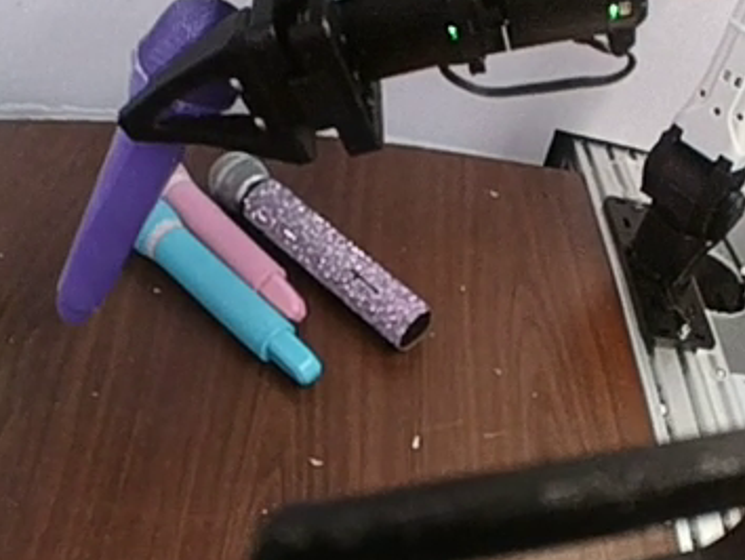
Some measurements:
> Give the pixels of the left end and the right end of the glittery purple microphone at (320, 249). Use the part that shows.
(216, 163) and (422, 337)
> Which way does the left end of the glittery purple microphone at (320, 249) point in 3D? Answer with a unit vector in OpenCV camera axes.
(-0.68, -0.58, 0.45)
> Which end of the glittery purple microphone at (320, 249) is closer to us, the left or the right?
right
